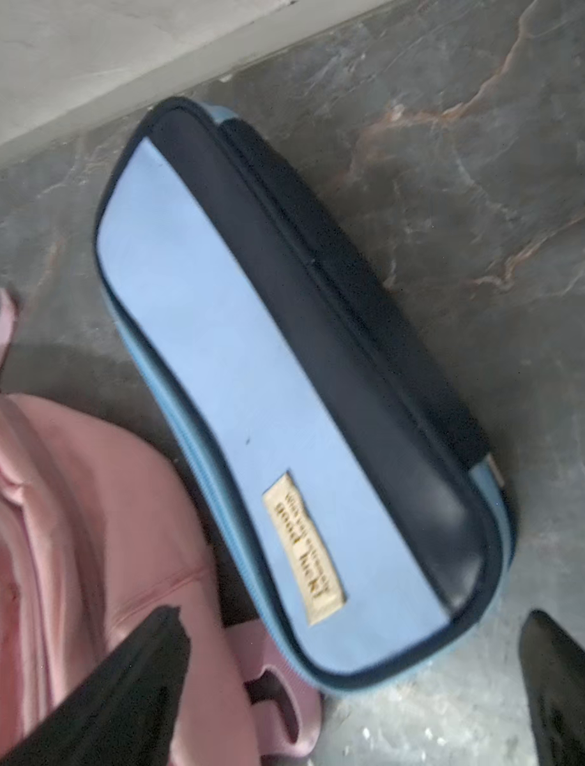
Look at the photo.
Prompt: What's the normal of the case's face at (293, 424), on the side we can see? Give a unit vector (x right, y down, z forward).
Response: [-0.67, 0.07, -0.74]

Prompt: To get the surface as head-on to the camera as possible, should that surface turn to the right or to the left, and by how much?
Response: Turn it 42 degrees to the right.

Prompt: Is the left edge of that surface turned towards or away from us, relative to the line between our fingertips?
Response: Away from us.

